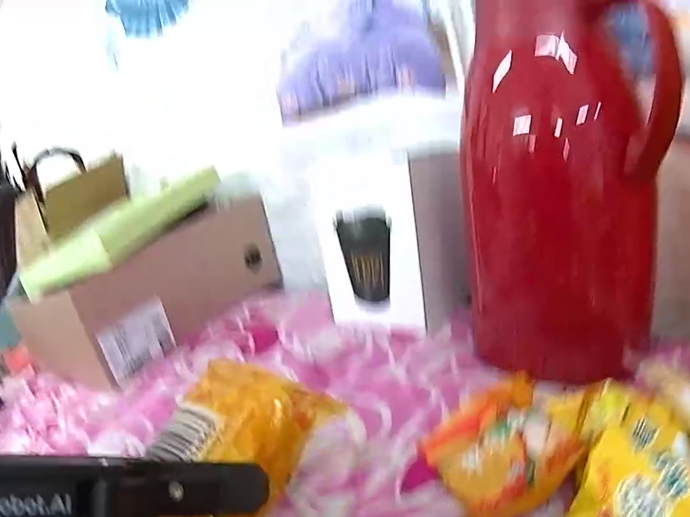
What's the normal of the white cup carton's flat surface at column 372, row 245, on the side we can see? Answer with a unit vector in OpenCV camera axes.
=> x=-0.59, y=0.29, z=-0.76
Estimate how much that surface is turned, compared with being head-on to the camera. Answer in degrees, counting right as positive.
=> -35
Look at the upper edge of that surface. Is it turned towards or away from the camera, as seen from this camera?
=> Towards the camera
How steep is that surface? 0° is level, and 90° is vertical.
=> 84 deg
